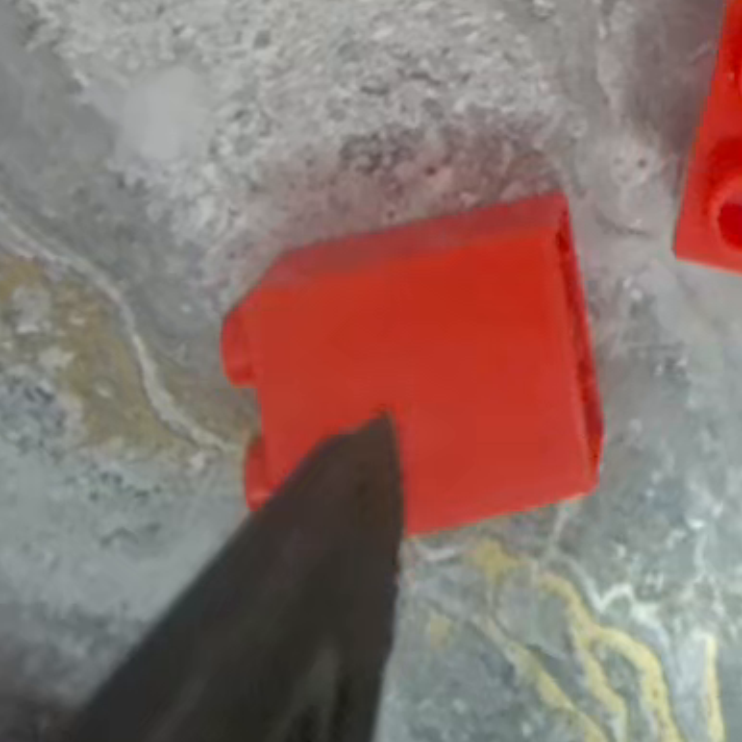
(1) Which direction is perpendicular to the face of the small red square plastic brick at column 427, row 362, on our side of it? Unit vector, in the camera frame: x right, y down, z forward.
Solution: (-0.20, 0.37, -0.91)
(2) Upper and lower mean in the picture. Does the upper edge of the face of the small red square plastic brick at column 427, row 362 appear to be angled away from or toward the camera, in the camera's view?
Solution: toward
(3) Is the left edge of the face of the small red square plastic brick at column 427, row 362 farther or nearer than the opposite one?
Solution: farther
